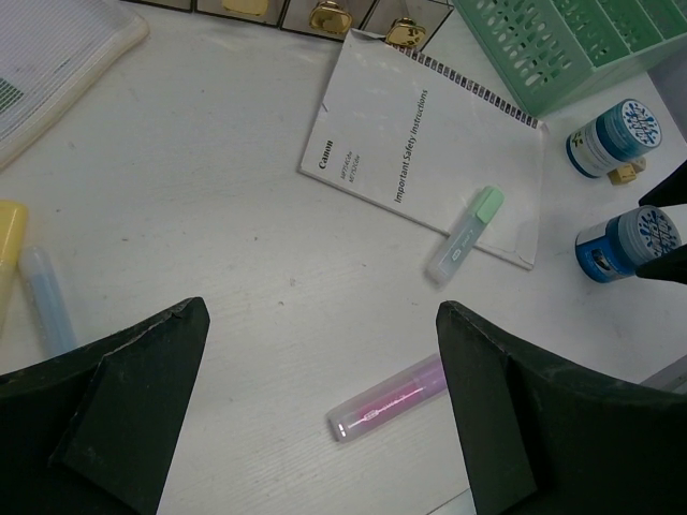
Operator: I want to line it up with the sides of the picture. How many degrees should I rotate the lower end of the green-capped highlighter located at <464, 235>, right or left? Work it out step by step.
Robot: Ends: lower <433, 281>; upper <497, 188>
Result: Turn it 34 degrees right.
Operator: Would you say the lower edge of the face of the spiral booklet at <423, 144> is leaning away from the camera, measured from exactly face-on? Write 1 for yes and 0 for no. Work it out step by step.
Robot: Normal (right, down, forward): (0.36, -0.21, -0.91)
Result: 0
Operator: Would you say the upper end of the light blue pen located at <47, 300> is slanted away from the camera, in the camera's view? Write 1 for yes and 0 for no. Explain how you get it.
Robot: Ends: upper <29, 247>; lower <66, 352>
Axis, lower to upper (right, down, forward): (-0.43, -0.89, 0.16)
Result: 1
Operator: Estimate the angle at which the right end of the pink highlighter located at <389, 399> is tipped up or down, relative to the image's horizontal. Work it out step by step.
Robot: Ends: right <445, 367>; left <333, 432>
Result: 30 degrees up.
